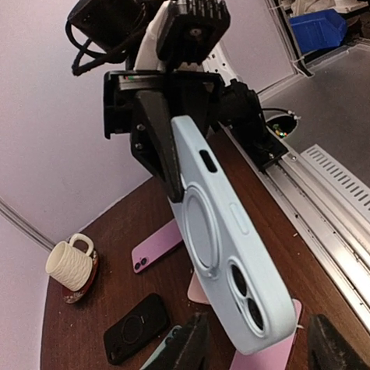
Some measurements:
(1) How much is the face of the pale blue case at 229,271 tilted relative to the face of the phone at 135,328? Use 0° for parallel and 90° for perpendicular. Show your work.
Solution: Normal (right, down, forward): x=-0.95, y=0.14, z=-0.28
Other normal: x=-0.55, y=-0.64, z=-0.54
Result: 54°
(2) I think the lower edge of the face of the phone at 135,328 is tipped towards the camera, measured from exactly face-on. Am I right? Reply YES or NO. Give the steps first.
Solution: Normal (right, down, forward): x=-0.55, y=-0.64, z=-0.54
Result: YES
